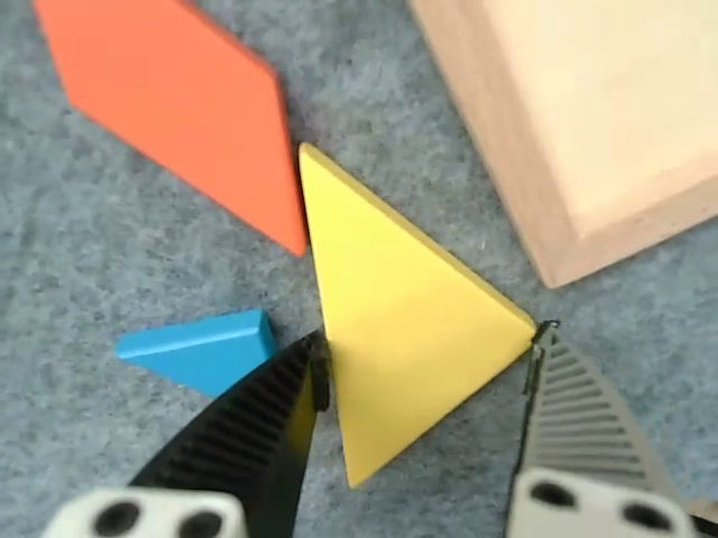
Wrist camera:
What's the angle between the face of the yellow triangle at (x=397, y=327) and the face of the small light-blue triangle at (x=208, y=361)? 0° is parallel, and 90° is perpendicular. 2 deg.
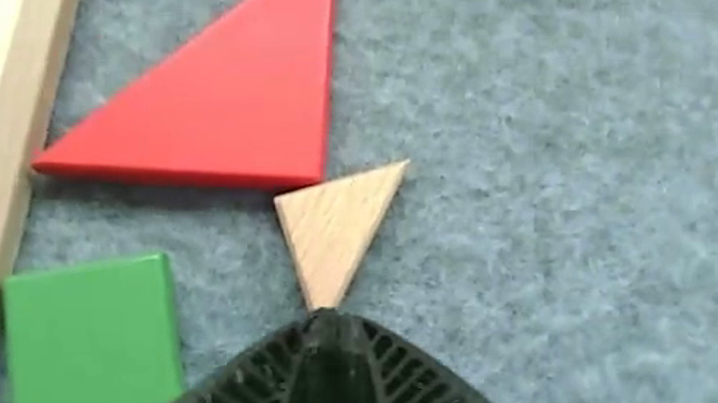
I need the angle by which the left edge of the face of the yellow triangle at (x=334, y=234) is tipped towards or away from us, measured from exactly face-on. 1 deg towards.
